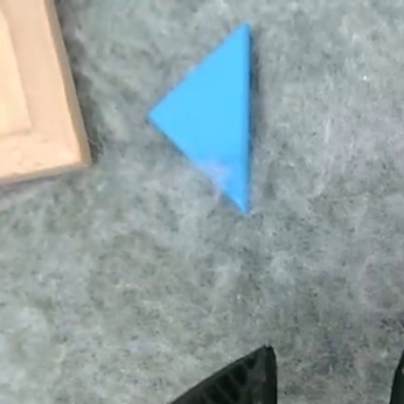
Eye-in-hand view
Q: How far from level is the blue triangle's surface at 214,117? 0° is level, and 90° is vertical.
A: 0 degrees
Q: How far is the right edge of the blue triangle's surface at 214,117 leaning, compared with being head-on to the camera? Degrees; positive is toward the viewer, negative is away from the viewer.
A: 3
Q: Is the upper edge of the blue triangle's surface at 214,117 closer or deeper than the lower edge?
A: deeper
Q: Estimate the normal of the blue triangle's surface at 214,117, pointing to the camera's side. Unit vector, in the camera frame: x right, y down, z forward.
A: (-0.08, -0.08, -0.99)
